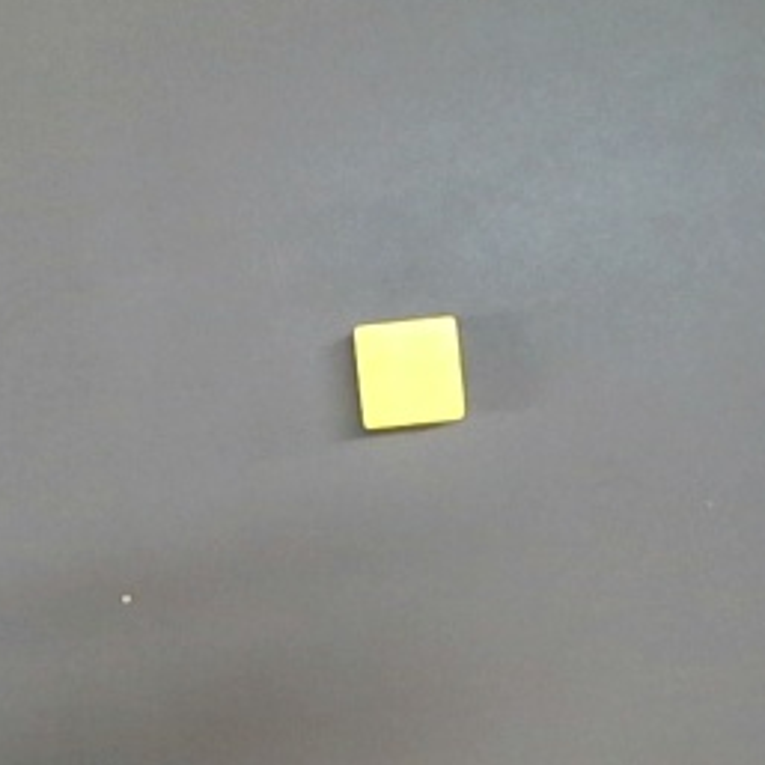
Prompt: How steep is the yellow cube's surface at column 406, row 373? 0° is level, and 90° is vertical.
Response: 6 degrees

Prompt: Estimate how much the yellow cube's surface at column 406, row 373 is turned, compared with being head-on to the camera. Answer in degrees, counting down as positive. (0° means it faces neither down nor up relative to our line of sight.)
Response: 2

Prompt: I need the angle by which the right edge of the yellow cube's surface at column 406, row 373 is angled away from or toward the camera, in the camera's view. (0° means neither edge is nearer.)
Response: toward by 5 degrees

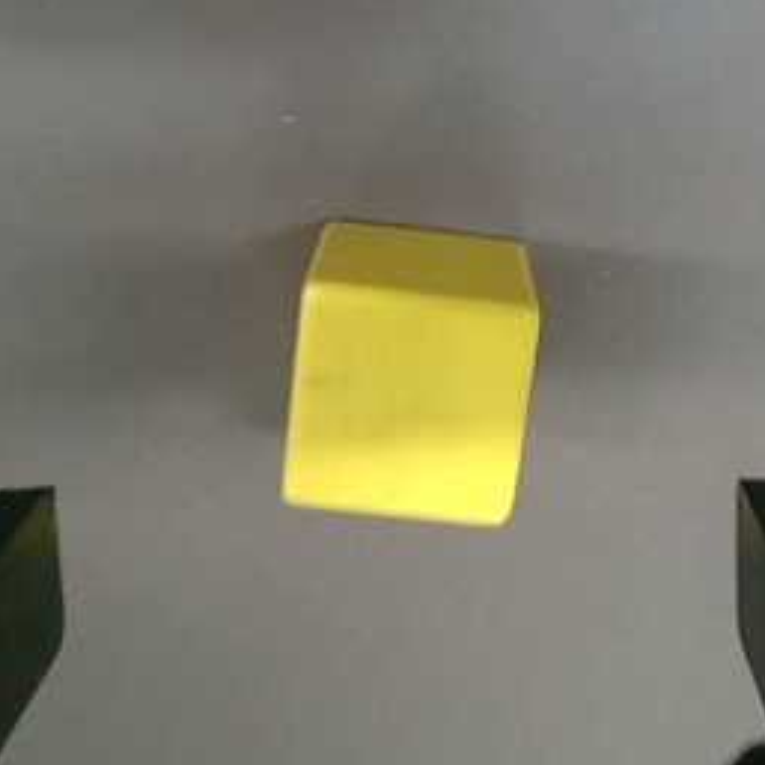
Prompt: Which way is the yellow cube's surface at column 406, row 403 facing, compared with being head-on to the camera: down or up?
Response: down

